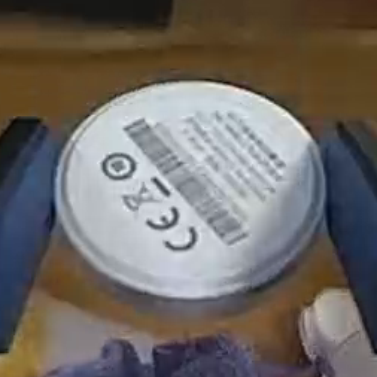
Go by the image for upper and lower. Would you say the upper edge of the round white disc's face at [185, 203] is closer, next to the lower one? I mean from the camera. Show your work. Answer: Normal (right, down, forward): x=-0.10, y=-0.50, z=-0.86
Result: no
